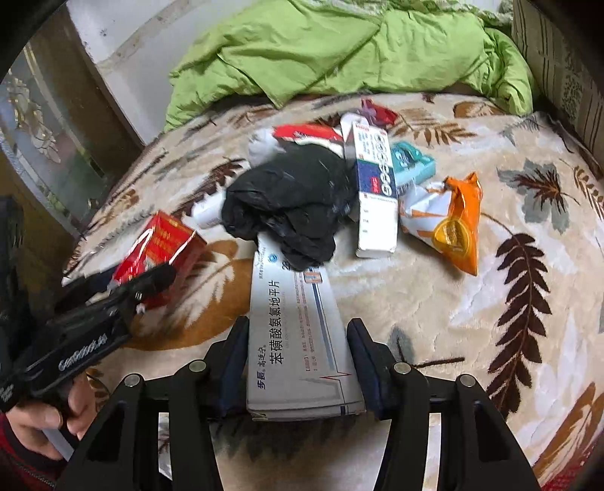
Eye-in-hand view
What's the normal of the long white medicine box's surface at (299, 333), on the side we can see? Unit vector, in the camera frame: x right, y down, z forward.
[0.16, -0.86, -0.48]
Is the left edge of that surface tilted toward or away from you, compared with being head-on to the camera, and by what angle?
Toward by 12°
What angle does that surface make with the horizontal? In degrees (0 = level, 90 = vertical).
32°
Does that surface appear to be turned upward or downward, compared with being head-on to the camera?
Up
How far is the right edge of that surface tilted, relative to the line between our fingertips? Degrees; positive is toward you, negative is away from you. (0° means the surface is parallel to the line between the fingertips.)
-9
